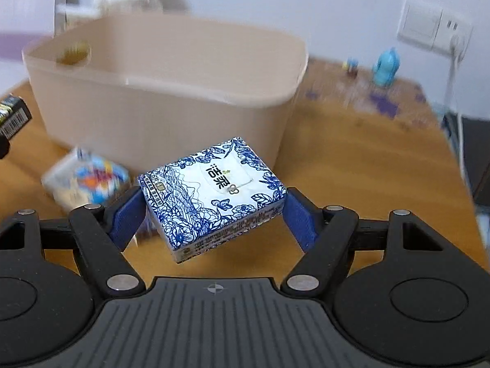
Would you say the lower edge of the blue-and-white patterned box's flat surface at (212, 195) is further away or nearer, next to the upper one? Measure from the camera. Nearer
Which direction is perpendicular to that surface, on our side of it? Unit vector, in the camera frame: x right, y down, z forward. (0.08, -0.58, -0.81)
